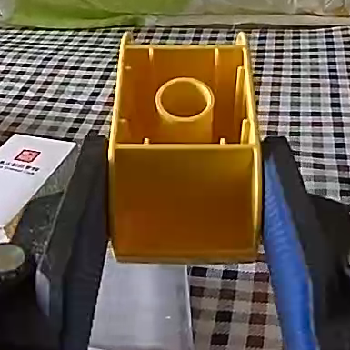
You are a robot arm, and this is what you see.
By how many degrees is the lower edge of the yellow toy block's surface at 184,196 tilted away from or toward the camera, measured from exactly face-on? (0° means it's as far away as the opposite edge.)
Away by 29 deg.
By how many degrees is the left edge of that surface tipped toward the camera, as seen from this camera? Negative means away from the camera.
3
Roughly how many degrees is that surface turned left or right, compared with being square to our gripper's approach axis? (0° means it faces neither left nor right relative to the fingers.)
Right by 3 deg.
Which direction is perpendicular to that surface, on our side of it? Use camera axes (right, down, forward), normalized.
(0.04, 0.45, -0.89)
